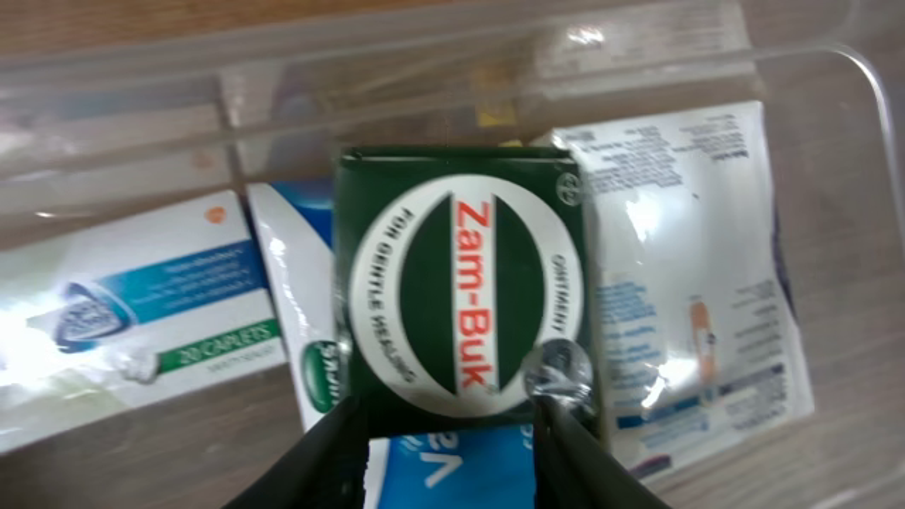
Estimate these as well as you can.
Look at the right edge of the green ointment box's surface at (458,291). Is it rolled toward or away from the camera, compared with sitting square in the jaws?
away
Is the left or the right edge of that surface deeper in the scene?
right
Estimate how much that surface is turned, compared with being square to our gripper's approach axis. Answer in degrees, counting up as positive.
27
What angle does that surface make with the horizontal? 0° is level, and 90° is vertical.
1 degree
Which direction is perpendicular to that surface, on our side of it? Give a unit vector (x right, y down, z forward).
(0.20, -0.02, -0.98)
